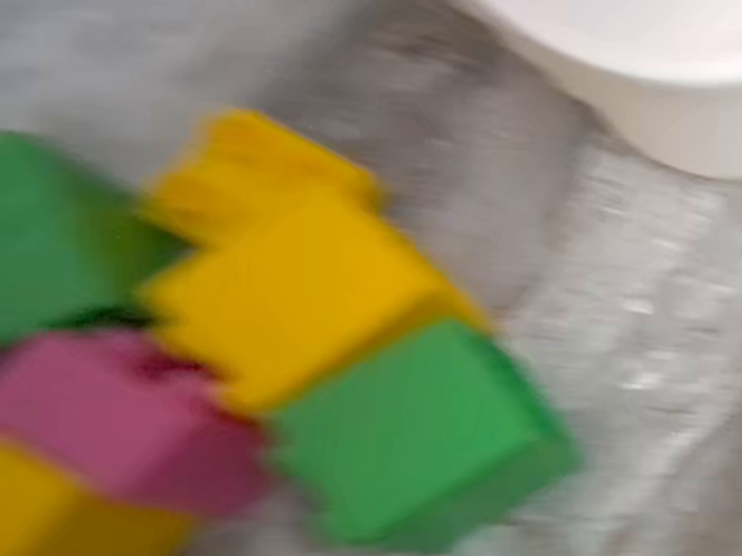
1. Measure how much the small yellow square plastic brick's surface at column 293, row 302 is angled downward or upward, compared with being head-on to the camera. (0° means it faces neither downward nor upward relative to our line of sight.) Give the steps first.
Normal (right, down, forward): [-0.45, -0.32, -0.83]
Result: Up by 20°
